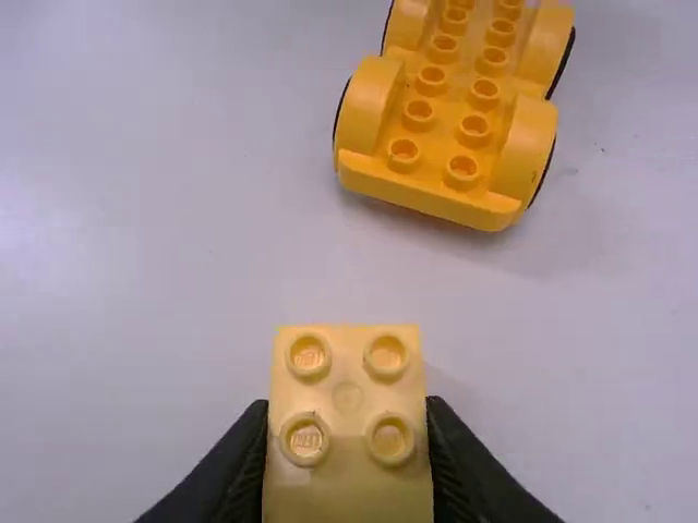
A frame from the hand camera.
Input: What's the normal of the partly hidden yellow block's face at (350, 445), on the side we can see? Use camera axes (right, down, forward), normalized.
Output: (0.03, -0.41, -0.91)
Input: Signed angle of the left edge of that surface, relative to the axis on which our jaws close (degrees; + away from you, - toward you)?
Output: -3
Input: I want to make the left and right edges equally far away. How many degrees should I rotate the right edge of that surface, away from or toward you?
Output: turn it 2 degrees toward me
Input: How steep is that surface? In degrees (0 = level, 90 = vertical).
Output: 5 degrees
